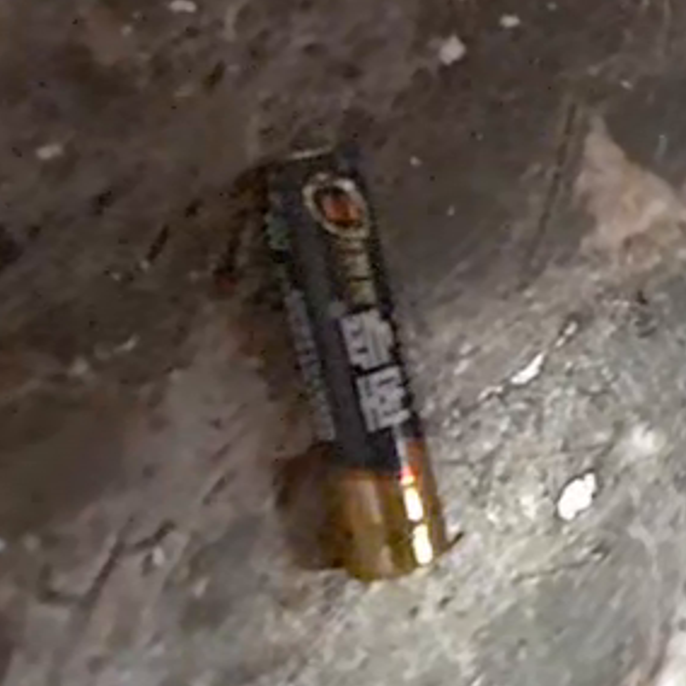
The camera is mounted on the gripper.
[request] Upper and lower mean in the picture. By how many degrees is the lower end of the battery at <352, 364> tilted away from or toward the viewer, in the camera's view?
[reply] 11° away from the viewer
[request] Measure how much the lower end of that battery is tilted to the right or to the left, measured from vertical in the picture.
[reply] 12° to the right
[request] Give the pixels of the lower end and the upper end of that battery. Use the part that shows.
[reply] <399, 577> and <305, 150>
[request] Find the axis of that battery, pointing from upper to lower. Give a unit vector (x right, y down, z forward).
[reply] (0.22, 0.96, 0.17)
